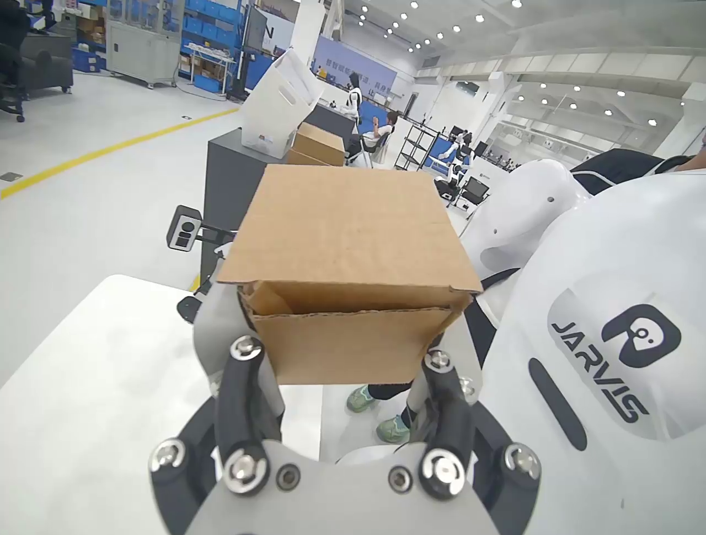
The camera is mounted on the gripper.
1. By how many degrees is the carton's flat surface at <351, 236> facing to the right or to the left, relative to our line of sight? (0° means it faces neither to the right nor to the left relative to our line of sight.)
Right by 7°
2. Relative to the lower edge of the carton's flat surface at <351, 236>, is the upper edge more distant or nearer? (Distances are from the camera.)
More distant
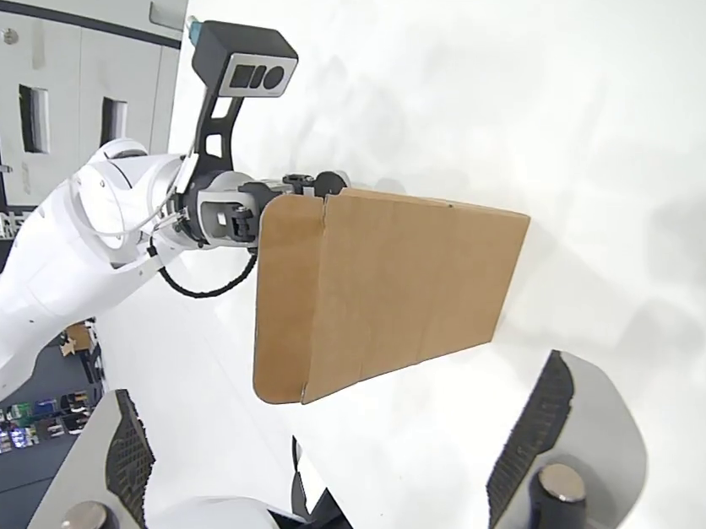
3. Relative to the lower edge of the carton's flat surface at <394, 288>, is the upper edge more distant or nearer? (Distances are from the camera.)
Nearer
